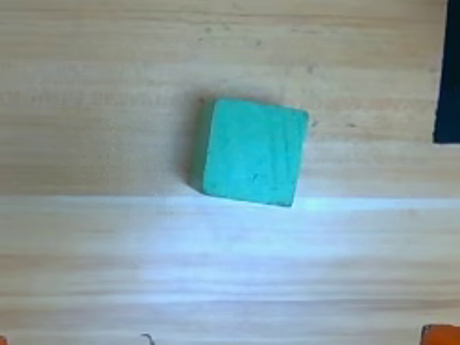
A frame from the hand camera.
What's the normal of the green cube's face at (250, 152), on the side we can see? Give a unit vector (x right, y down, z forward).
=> x=0.18, y=0.06, z=-0.98
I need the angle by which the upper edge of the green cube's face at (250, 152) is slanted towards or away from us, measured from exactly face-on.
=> 2° towards
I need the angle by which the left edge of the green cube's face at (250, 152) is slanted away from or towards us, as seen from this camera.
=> 12° towards
